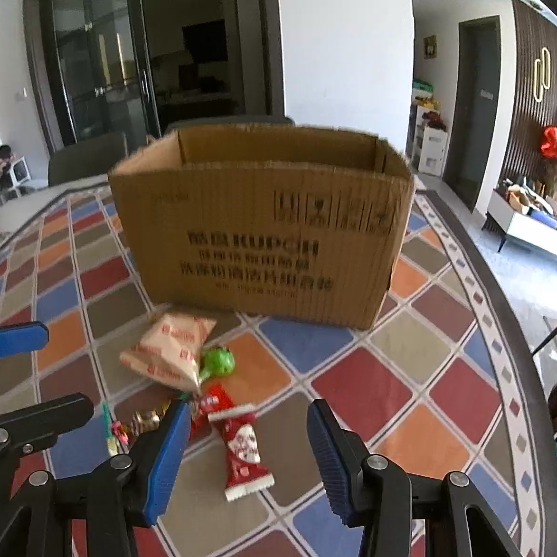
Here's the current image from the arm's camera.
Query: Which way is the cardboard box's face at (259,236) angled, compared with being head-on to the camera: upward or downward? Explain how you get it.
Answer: Normal (right, down, forward): x=-0.17, y=0.65, z=-0.74
Result: down
